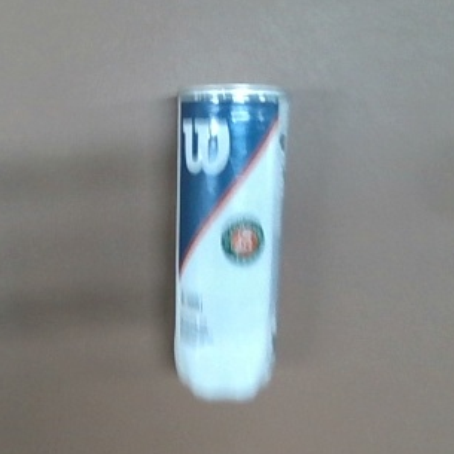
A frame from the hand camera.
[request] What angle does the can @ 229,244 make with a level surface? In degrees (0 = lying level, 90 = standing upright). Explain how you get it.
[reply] Ends: upper 239,84; lower 220,400
Axis, lower to upper (right, down, forward): (0.05, -0.98, -0.18)
Up: (0.07, 0.19, -0.98)
Result: 0 degrees
